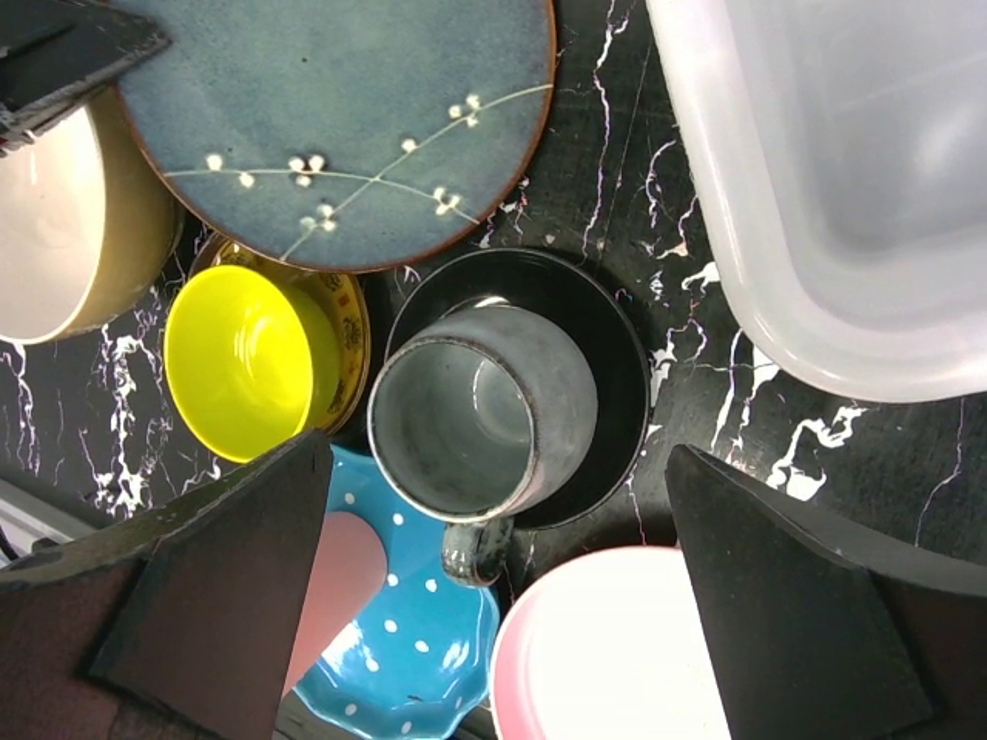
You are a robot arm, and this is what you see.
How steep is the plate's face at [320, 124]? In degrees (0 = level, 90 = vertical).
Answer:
31°
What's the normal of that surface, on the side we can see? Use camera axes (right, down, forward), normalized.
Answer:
x=0.12, y=0.24, z=-0.96
